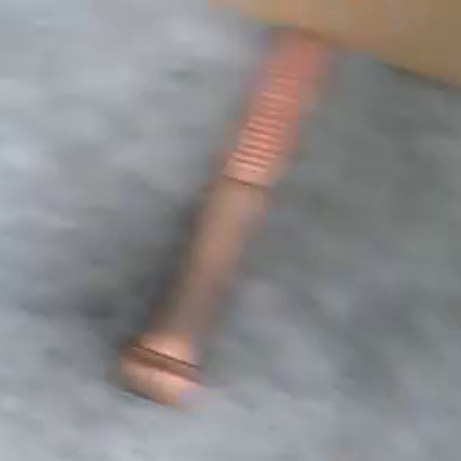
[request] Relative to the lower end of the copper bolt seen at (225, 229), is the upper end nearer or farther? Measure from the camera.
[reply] farther
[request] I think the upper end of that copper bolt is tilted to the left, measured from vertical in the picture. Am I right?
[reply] no
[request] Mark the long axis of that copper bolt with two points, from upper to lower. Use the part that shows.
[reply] (308, 34) and (152, 399)
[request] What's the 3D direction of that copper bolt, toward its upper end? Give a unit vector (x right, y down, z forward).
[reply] (0.34, -0.90, 0.28)
